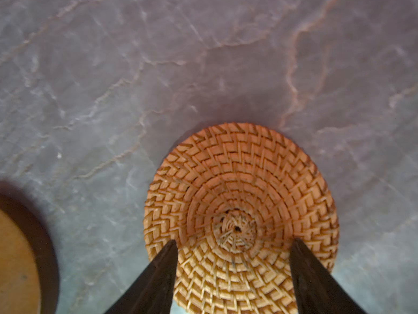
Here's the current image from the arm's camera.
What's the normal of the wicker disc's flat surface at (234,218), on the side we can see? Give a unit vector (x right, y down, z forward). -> [-0.23, 0.01, -0.97]
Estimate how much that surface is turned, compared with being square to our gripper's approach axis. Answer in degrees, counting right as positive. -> -7
